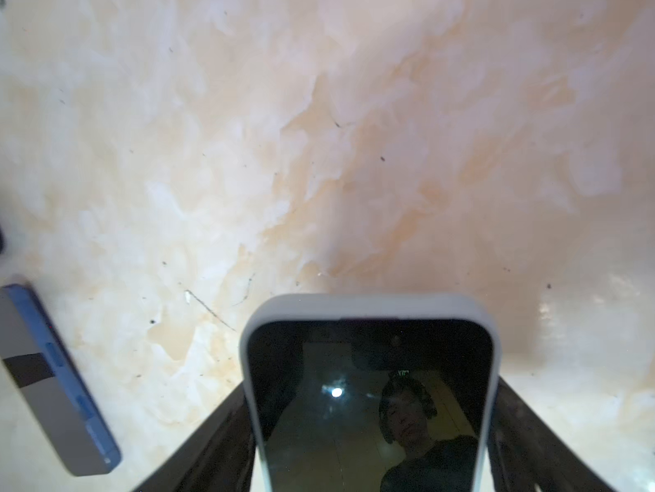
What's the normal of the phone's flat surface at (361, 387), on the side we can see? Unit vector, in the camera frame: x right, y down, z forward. (-0.17, 0.35, -0.92)
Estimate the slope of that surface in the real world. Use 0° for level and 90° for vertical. 17 degrees
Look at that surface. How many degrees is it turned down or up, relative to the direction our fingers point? 9 degrees up
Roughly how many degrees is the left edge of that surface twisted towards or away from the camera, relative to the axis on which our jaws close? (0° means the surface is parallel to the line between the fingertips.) 2 degrees away from the camera
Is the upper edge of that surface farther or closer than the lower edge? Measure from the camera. closer
